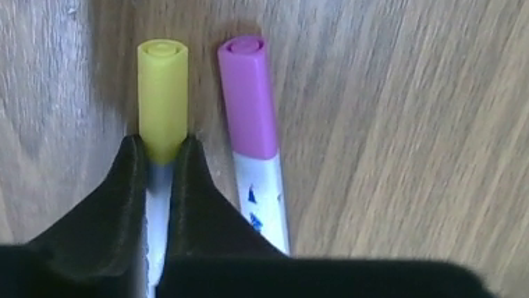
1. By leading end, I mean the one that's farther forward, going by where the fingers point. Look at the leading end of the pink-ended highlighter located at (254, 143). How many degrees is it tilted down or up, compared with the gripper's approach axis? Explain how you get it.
Ends: upper (240, 36); lower (269, 256)
Axis, lower to upper (right, down, forward): (-0.09, -0.80, -0.59)
Fingers: (-0.08, -0.84, 0.54)
Result: up by 68°
